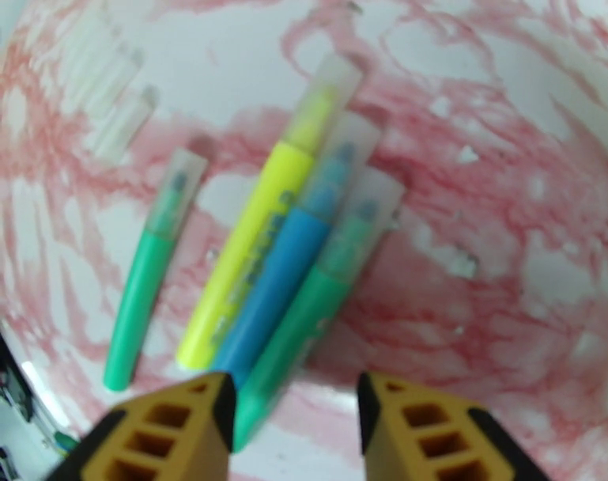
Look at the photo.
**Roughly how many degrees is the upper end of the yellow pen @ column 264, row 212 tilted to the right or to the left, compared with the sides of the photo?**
27° right

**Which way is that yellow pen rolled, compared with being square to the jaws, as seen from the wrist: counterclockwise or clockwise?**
CW

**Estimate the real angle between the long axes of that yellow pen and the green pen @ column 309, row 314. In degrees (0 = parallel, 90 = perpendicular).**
0°

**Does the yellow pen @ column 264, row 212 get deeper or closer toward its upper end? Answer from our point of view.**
closer

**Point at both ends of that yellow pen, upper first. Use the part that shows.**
column 347, row 58 and column 189, row 369

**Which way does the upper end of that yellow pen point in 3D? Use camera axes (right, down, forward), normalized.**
[0.46, -0.88, -0.13]

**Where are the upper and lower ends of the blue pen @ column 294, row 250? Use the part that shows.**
column 364, row 118 and column 224, row 380

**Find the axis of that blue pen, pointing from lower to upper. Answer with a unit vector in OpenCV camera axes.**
[0.47, -0.88, -0.12]

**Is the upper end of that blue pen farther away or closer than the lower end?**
closer

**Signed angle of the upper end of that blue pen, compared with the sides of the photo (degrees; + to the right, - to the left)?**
28

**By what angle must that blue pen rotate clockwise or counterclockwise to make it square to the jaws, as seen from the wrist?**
turn it 30° CCW

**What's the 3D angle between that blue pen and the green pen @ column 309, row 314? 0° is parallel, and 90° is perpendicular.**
0°

